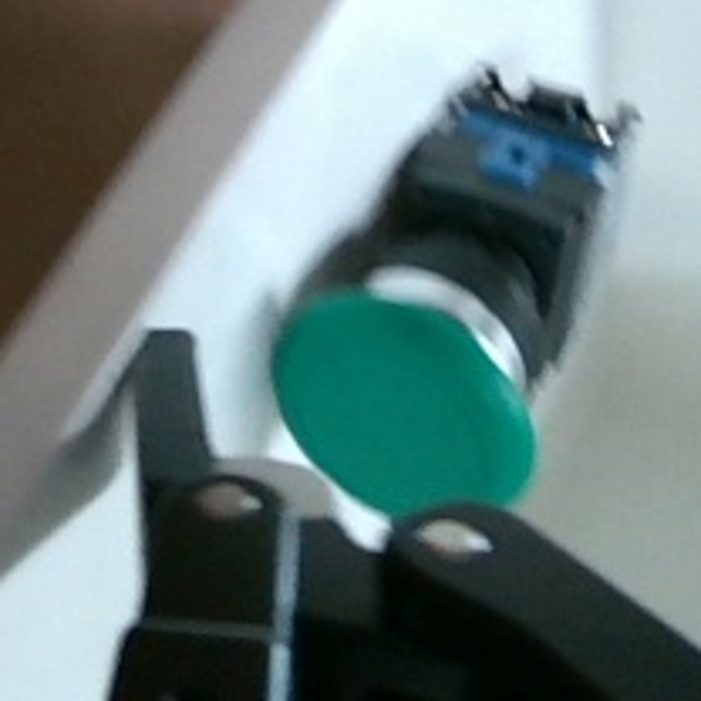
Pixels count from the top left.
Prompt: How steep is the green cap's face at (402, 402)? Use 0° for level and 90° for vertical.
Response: 74 deg

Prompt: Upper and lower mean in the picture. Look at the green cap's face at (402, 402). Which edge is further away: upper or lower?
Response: The lower edge

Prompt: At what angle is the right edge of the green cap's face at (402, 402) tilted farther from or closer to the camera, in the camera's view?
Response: 11 deg closer to the camera

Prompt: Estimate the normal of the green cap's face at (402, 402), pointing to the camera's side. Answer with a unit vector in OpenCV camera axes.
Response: (-0.19, 0.53, -0.83)

